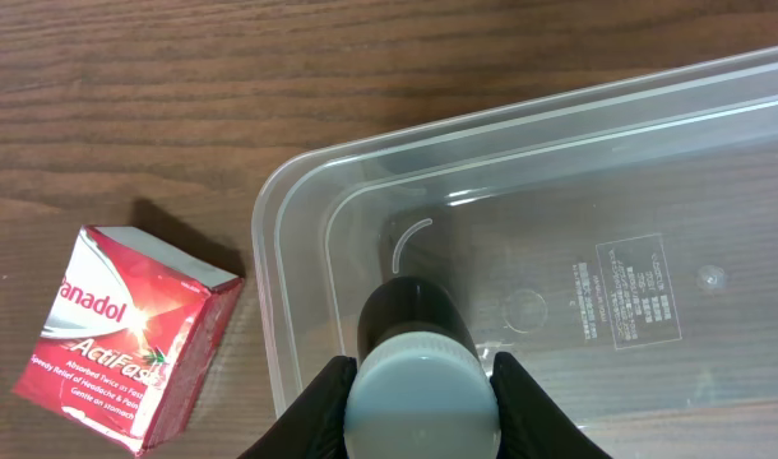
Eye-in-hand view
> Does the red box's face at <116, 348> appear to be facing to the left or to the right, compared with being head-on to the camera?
left
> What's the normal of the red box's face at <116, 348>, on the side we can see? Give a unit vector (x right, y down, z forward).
(-0.08, -0.03, -1.00)
